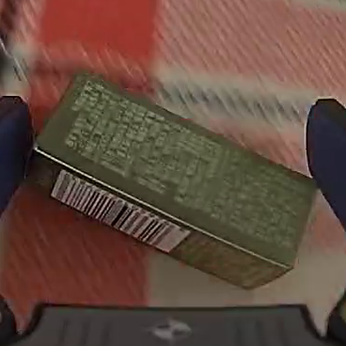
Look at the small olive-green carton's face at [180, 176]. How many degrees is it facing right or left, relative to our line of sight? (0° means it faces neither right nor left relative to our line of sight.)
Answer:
Right by 21°
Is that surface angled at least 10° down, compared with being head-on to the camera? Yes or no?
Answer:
No
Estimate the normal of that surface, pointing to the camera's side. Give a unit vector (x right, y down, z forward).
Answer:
(0.33, -0.32, -0.89)
